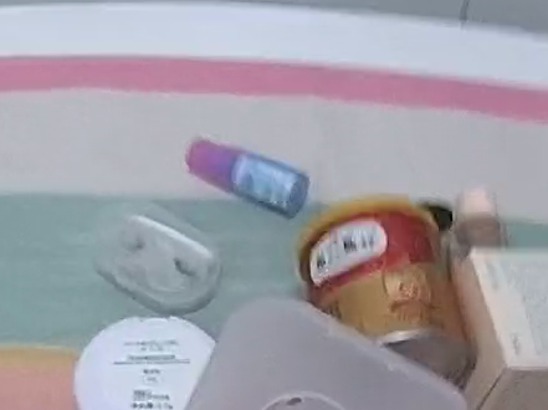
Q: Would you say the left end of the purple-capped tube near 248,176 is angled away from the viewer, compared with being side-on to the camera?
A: yes
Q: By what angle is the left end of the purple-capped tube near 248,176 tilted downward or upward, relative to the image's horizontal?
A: up by 21 degrees
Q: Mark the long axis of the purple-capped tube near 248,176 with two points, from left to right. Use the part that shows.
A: 186,153 and 310,200
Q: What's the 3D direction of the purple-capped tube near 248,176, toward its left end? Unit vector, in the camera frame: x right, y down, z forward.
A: x=-0.87, y=-0.35, z=0.34
